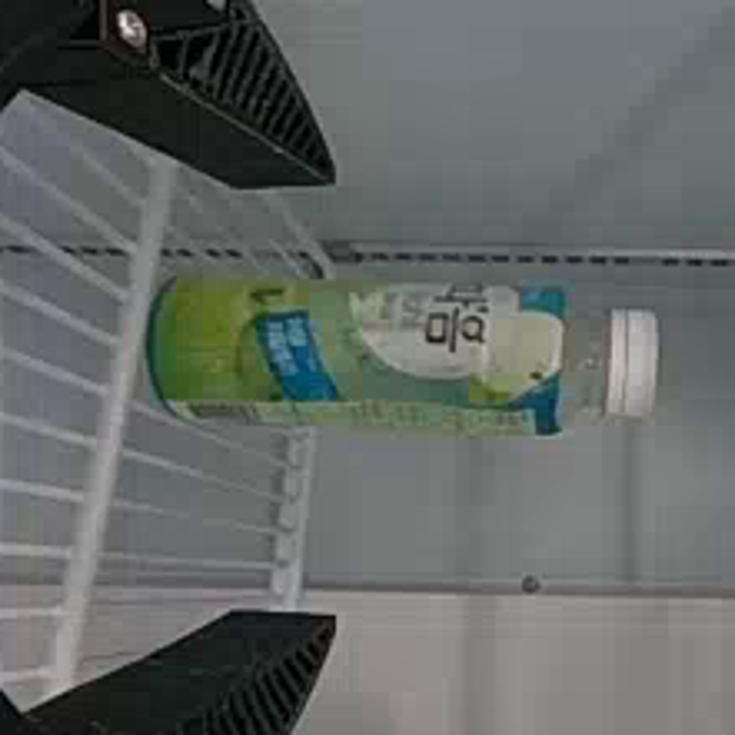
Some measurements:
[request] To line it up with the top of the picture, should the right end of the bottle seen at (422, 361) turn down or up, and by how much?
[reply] Turn it 2° up.
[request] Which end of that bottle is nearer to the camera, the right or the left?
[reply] The right end.
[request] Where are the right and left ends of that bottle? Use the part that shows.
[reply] (656, 369) and (150, 352)
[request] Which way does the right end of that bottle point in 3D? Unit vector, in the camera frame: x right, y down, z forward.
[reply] x=0.96, y=0.03, z=-0.27
